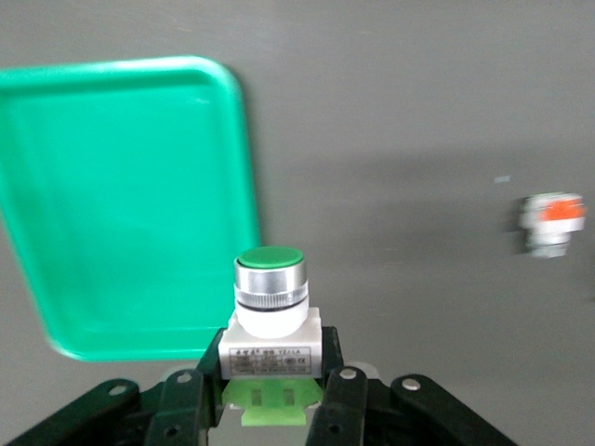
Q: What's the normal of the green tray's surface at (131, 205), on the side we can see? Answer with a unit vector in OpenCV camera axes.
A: (-0.04, 0.35, -0.94)
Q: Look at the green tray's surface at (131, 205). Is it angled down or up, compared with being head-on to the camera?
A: down
